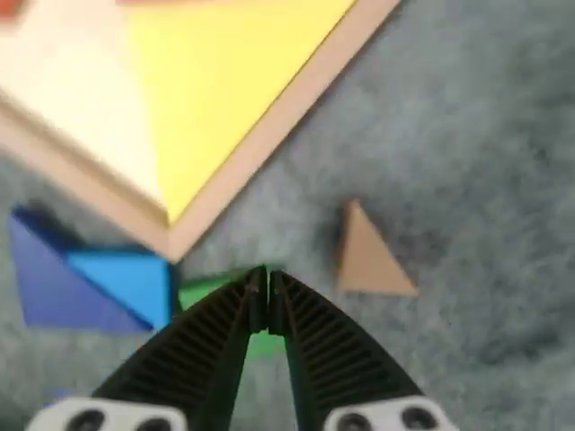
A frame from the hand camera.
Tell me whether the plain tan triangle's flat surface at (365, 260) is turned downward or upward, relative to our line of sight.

down

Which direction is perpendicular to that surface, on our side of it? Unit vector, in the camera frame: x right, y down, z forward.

x=-0.01, y=0.24, z=-0.97

